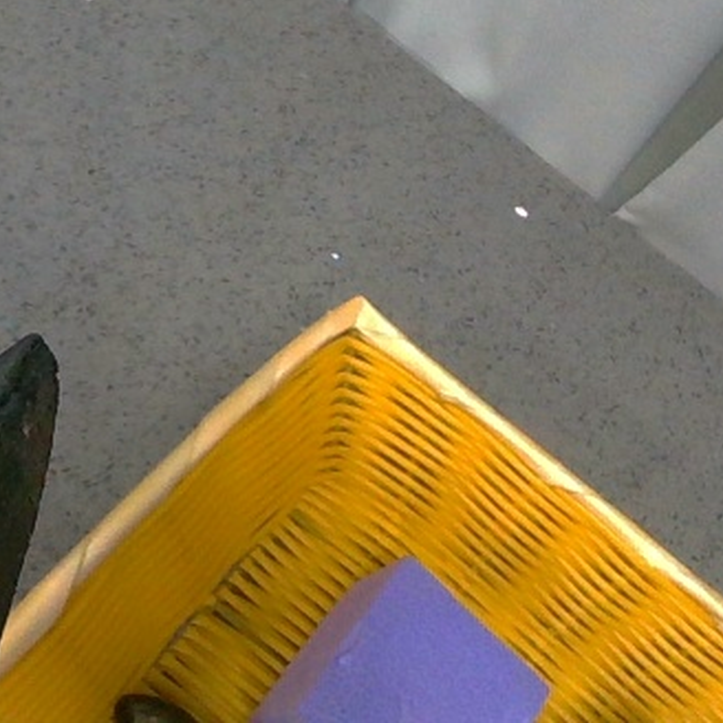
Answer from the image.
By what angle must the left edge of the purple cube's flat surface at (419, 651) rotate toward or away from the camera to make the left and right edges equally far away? Turn it 22° away from the camera.
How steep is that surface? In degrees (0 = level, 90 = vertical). 5°.
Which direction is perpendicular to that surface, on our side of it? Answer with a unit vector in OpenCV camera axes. x=0.32, y=-0.35, z=-0.88
